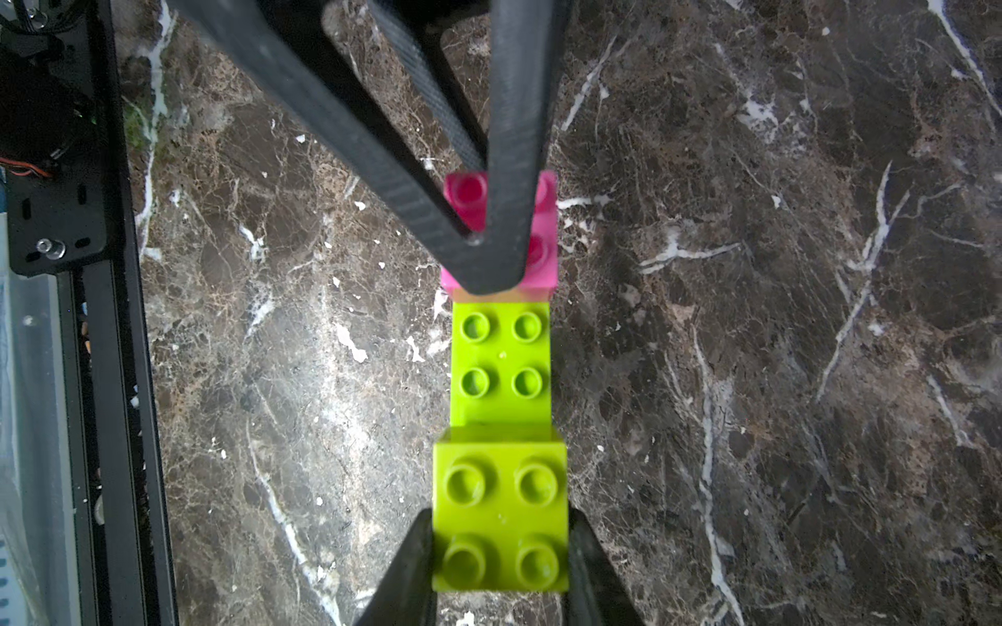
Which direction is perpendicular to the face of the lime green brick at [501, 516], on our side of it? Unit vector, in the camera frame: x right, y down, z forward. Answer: [0.01, -0.23, -0.97]
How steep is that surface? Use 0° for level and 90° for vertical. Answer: 3°
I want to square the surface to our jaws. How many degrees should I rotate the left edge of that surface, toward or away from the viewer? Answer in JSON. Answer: {"turn": "none", "degrees": 0}
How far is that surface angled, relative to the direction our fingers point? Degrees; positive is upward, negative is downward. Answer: 38
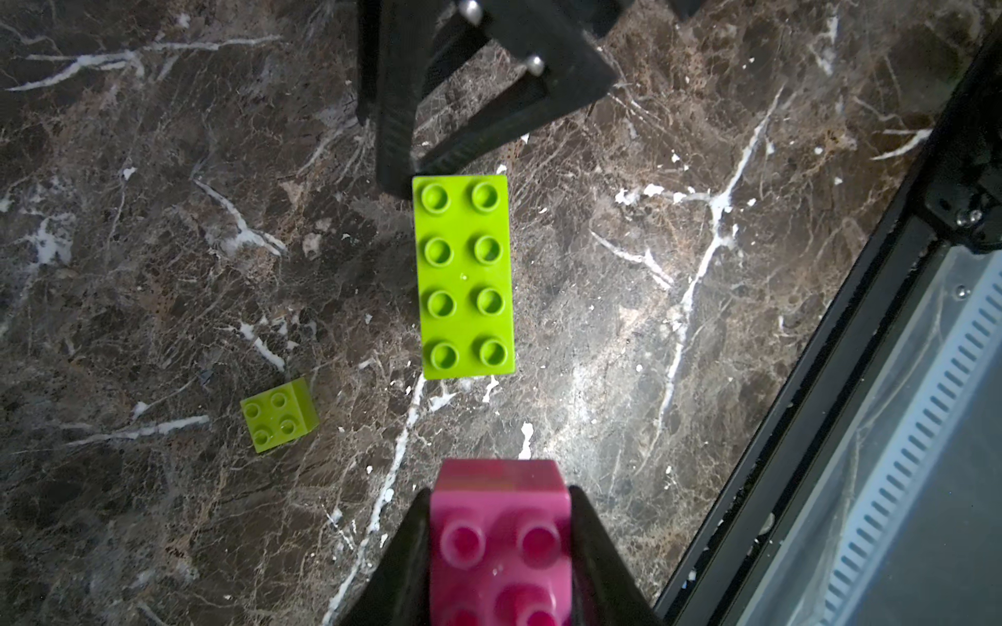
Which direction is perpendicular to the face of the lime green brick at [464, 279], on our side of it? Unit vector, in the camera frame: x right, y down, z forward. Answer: [0.10, 0.04, -0.99]
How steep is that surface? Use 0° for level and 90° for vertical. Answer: 3°
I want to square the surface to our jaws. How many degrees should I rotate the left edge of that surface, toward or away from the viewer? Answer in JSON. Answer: {"turn": "away", "degrees": 4}
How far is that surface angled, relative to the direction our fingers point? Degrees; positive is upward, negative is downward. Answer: 26
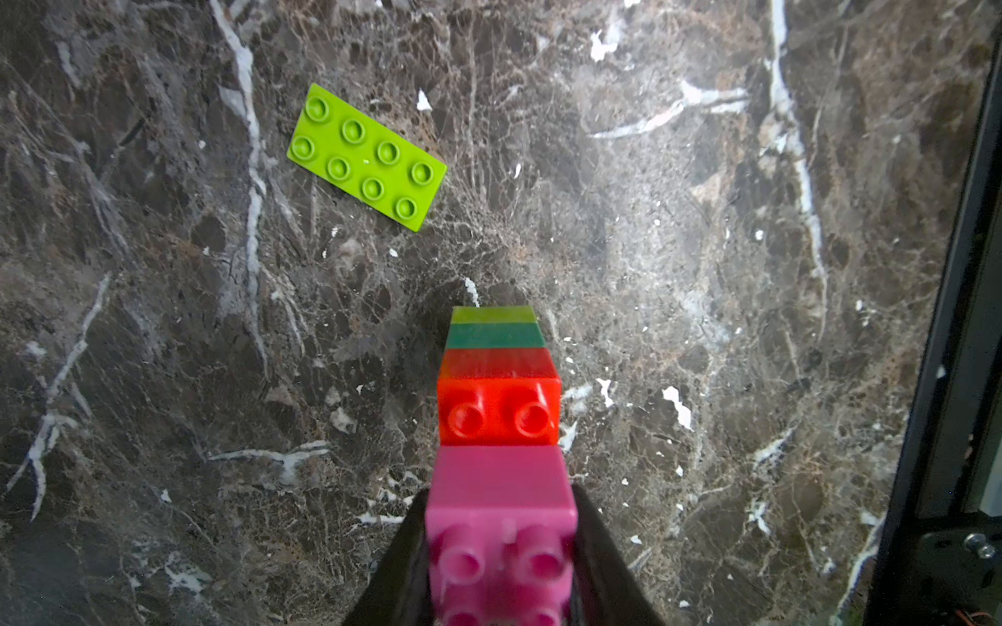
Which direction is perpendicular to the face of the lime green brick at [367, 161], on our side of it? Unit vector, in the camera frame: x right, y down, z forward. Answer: [0.05, 0.30, -0.95]
